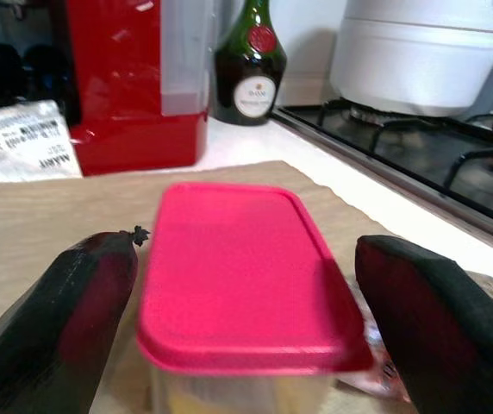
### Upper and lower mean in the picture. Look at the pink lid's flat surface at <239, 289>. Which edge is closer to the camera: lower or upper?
lower

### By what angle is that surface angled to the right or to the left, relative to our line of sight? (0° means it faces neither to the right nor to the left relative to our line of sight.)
right by 8°

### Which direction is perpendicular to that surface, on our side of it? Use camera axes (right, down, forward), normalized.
(0.10, -0.87, -0.48)

